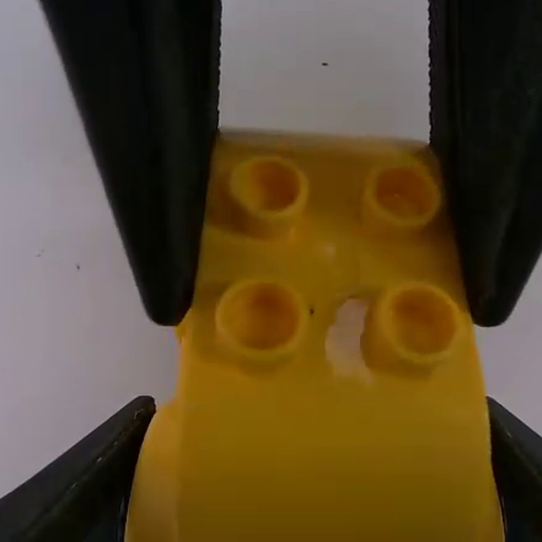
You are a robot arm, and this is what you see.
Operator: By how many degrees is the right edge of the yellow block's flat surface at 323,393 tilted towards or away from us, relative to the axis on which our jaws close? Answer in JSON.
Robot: {"direction": "away", "degrees": 5}
